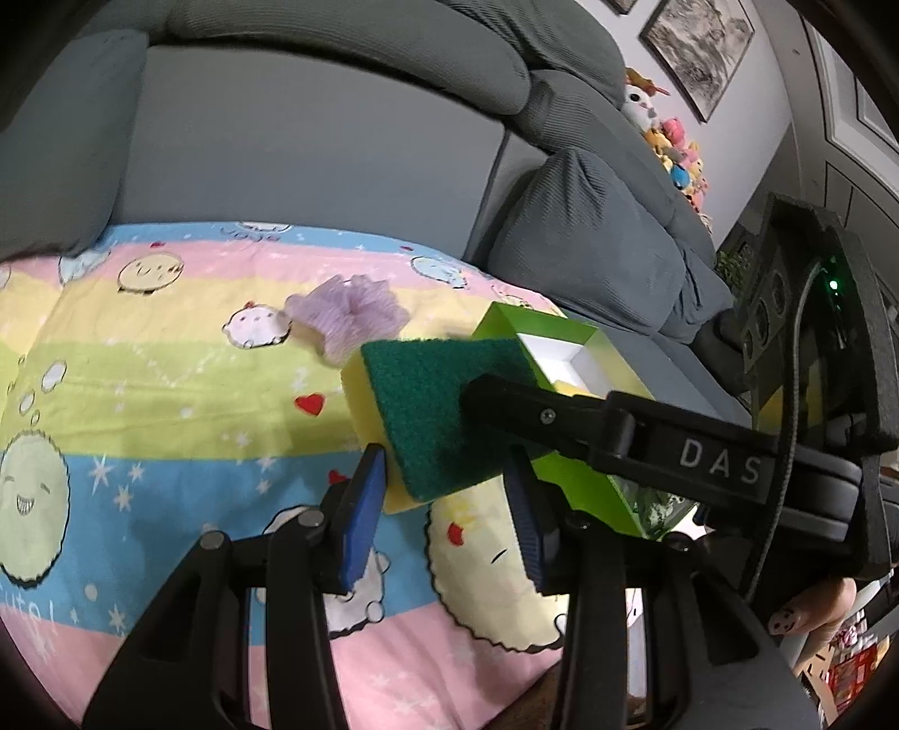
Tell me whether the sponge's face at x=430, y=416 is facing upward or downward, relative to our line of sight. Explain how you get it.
Normal (right, down, forward): x=0.47, y=-0.43, z=-0.77
Result: up
